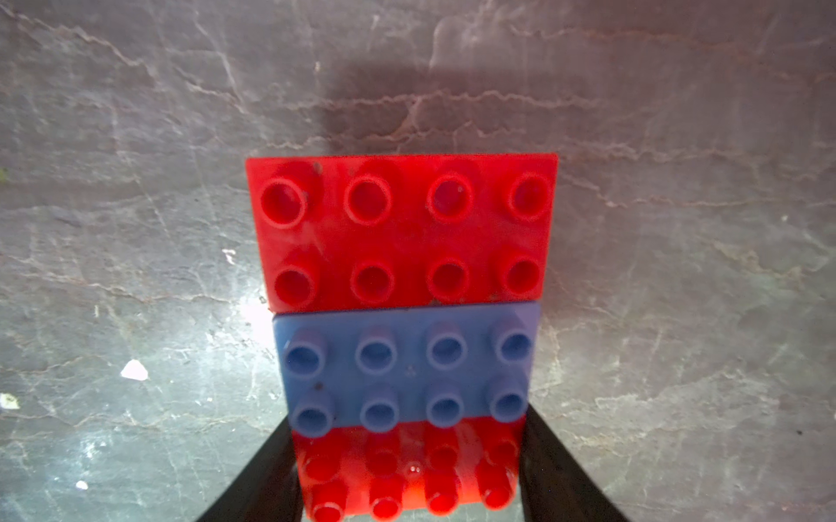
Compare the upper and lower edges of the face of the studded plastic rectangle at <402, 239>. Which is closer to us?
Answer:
Upper
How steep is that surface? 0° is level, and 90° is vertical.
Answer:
1 degree
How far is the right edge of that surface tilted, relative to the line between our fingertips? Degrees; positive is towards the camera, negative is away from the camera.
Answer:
-6
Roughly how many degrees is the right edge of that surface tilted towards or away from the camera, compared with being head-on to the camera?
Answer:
3 degrees away
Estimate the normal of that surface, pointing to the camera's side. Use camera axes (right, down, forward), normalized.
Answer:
(0.11, 0.32, -0.94)
